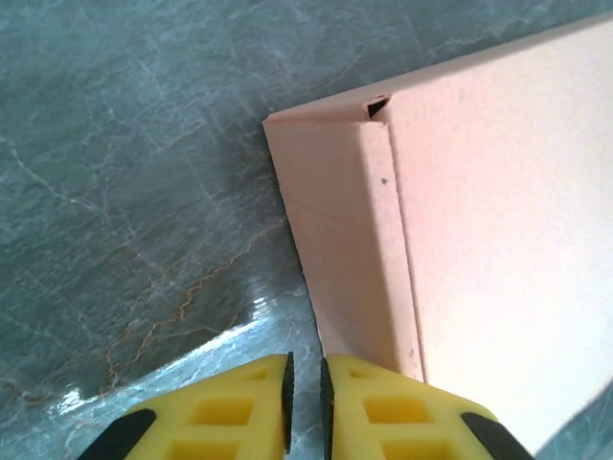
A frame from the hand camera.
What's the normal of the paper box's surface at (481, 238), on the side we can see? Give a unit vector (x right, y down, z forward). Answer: [0.53, 0.20, -0.82]
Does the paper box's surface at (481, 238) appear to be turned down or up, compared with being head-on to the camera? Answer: down
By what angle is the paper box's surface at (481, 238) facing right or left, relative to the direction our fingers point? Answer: right by 33 degrees
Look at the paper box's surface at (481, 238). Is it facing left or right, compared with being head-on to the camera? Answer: right
